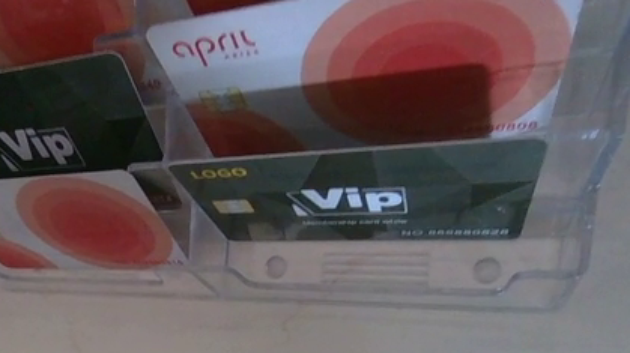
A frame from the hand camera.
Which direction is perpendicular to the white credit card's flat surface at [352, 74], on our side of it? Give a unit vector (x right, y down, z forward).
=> [-0.10, 0.84, -0.54]
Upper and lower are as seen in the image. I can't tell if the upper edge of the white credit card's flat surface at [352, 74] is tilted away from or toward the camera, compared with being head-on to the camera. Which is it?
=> Toward the camera
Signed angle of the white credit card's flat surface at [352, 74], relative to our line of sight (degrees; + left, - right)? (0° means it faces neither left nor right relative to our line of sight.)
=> 6
